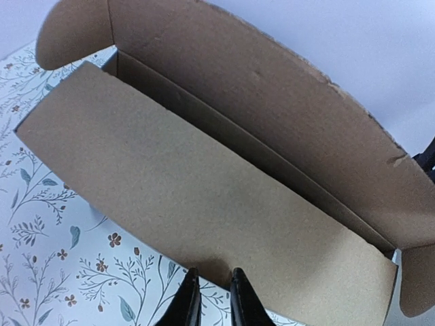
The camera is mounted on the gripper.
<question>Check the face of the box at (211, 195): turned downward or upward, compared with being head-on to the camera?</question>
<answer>up</answer>
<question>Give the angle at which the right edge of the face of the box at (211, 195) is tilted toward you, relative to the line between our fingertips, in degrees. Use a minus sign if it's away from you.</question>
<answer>-14</answer>
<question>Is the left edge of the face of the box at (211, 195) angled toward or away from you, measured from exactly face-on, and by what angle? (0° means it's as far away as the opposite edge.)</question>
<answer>toward by 13°</answer>
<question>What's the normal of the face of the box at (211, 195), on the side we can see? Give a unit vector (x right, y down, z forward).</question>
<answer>[0.25, -0.32, -0.91]</answer>
